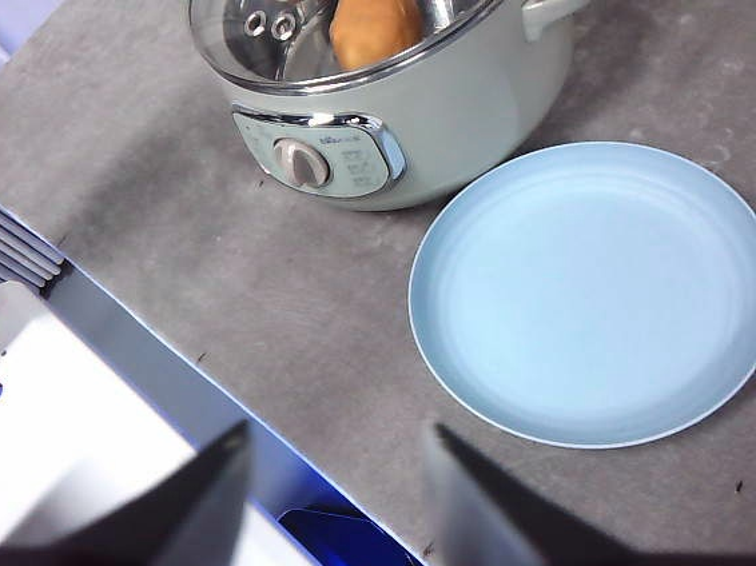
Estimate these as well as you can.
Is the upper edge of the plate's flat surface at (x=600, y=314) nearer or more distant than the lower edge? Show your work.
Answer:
Normal (right, down, forward): [-0.30, -0.47, -0.83]
Result: more distant
